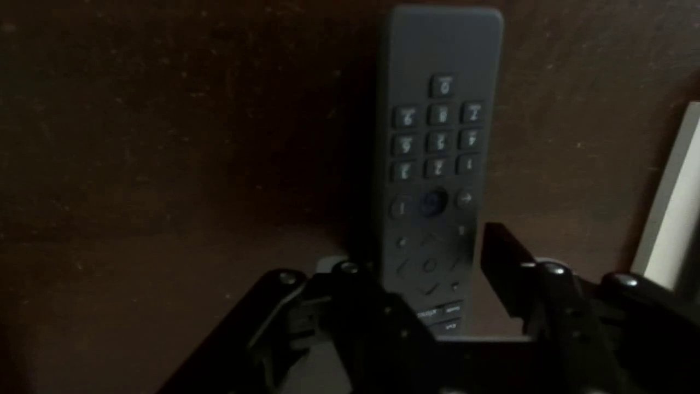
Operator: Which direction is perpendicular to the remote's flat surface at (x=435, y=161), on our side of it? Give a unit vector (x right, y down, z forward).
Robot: [0.30, 0.28, -0.91]
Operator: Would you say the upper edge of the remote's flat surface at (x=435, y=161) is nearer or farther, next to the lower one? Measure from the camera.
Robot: nearer
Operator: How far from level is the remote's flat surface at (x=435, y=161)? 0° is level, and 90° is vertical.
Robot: 5 degrees
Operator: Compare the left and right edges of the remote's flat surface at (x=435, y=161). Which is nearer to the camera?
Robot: left
